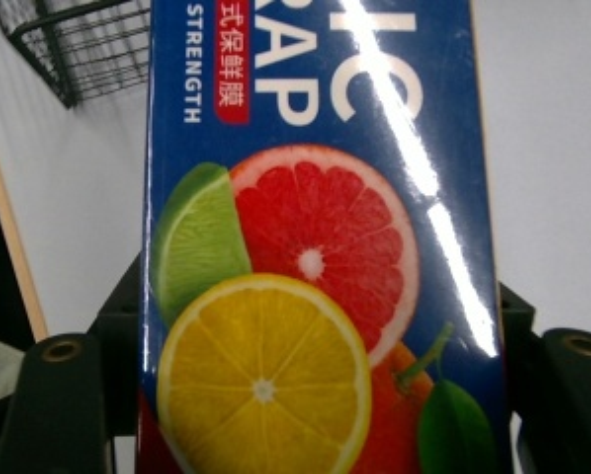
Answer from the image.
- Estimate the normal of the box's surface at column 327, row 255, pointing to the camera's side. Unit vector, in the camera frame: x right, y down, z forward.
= [0.08, -0.15, -0.99]
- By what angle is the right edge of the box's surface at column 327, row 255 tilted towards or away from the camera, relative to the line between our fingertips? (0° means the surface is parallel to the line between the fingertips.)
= Towards by 1 degree
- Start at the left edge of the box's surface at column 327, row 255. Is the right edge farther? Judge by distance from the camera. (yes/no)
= Yes
